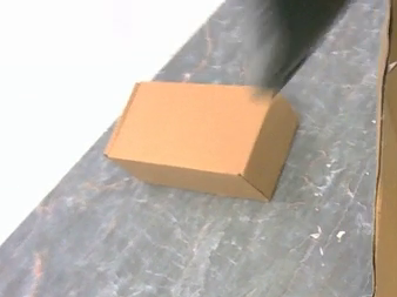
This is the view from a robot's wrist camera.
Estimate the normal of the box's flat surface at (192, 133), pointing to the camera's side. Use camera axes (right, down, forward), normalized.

[-0.60, -0.47, -0.65]

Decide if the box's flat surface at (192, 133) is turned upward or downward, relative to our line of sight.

upward

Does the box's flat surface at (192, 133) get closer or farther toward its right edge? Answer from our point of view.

closer

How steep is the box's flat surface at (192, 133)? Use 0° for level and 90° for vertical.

1 degree

